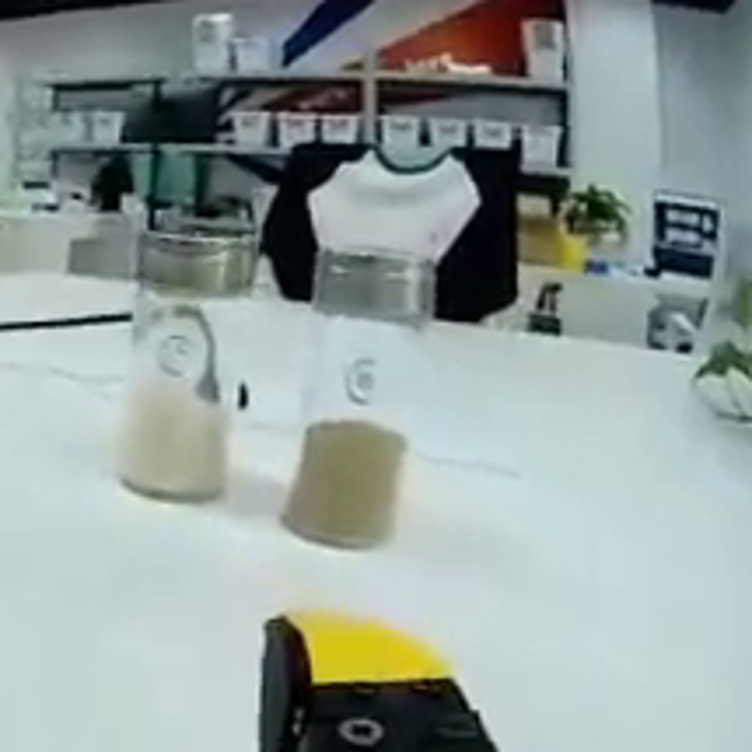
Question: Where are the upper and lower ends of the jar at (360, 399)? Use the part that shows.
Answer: (374, 251) and (333, 545)

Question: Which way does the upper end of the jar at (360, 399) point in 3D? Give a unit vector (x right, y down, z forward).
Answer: [0.12, -0.97, -0.22]

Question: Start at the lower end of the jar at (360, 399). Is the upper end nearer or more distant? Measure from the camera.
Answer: nearer

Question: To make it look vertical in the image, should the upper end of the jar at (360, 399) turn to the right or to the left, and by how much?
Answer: turn it to the left by 8 deg

